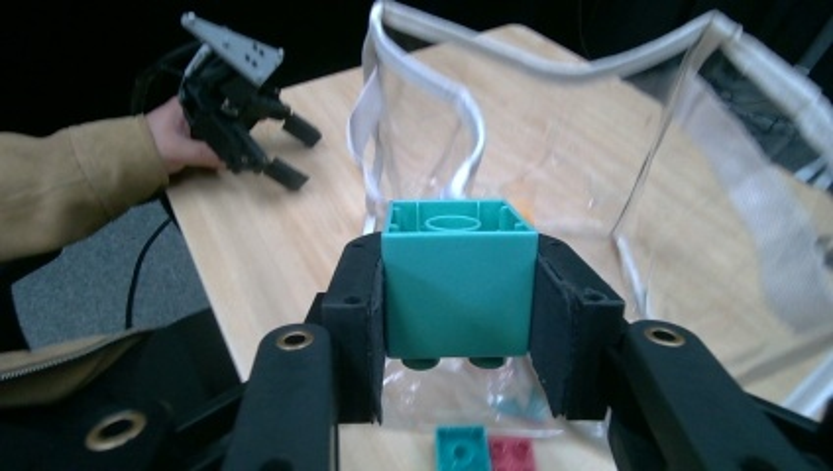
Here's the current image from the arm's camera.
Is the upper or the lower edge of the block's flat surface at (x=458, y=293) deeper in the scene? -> Lower.
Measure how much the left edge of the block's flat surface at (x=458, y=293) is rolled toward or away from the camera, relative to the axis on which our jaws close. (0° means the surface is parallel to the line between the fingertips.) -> 0 degrees.
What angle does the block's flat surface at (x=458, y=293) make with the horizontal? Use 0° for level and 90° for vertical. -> 54 degrees.
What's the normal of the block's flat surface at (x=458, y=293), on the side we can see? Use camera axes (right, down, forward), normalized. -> [0.00, 0.24, -0.97]
